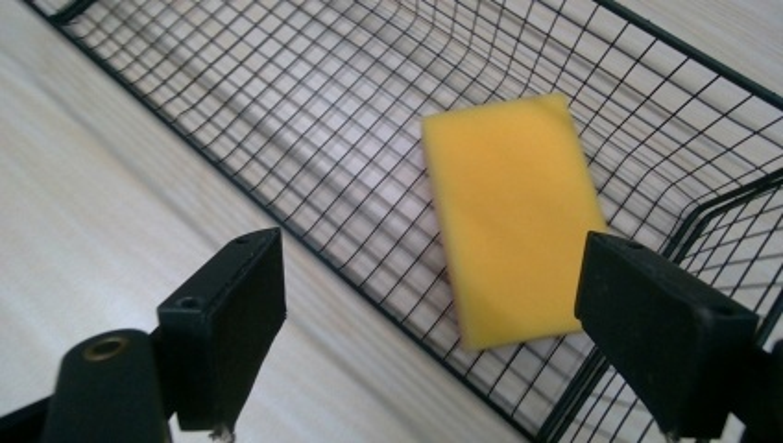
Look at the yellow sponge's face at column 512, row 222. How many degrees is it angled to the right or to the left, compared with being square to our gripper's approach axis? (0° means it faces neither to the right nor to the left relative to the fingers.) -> 3 degrees left
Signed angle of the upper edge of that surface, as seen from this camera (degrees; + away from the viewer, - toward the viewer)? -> 14
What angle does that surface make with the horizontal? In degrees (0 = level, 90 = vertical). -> 2 degrees
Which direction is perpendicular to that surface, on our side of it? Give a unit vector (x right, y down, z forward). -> [-0.04, -0.24, -0.97]
